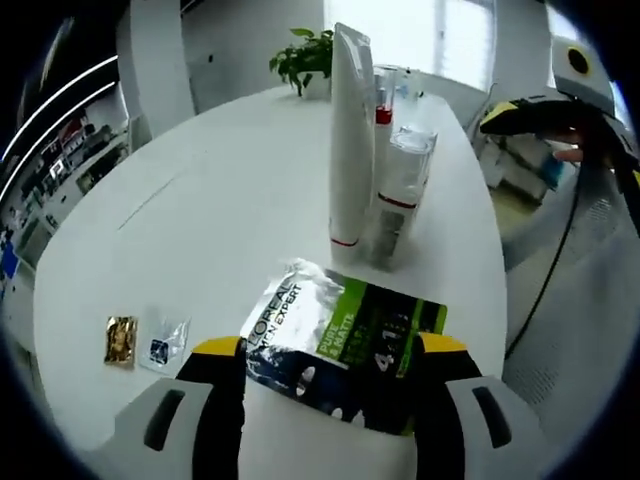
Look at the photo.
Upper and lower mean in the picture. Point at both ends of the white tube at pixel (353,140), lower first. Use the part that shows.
(344,262) and (356,24)
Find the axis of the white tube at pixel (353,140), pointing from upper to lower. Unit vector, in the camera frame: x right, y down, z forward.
[0.03, 0.68, 0.74]
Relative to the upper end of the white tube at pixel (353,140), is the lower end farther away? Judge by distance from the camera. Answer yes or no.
Yes
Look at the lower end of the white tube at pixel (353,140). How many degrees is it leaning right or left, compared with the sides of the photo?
Left by 3°
